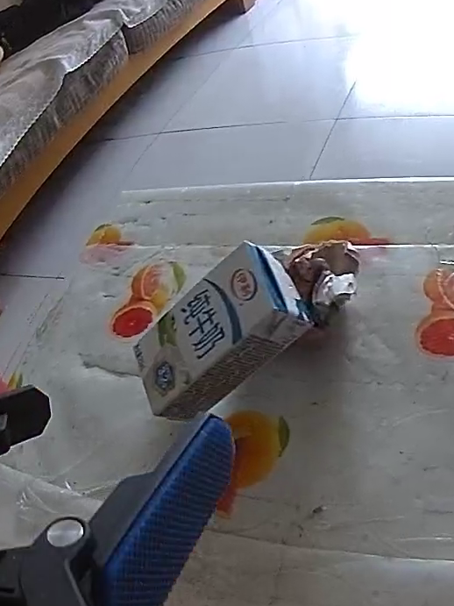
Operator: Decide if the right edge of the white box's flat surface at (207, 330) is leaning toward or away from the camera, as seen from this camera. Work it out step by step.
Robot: Normal (right, down, forward): [-0.66, -0.24, -0.71]
Result: Toward.
